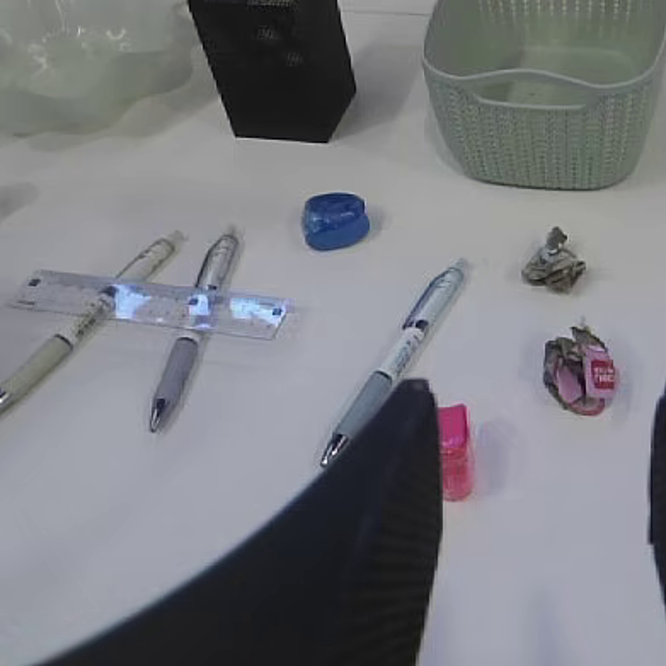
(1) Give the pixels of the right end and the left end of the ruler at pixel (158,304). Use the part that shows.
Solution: (288,322) and (13,283)
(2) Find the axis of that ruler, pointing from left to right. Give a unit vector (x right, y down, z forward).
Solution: (0.91, 0.15, -0.39)
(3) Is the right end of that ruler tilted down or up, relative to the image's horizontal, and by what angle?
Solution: Down by 8°
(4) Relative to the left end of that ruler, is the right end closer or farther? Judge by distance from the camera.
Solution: Closer
